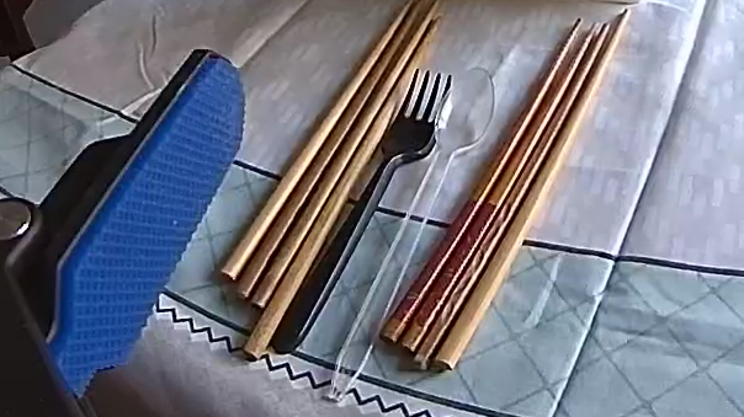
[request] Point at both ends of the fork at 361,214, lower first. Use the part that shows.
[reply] 276,352 and 446,73
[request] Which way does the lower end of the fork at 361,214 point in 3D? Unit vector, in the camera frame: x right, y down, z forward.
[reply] x=-0.45, y=0.76, z=-0.48
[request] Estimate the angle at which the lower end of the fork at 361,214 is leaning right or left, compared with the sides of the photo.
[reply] 31 degrees left
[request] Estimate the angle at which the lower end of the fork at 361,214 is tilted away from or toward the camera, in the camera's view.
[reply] 29 degrees toward
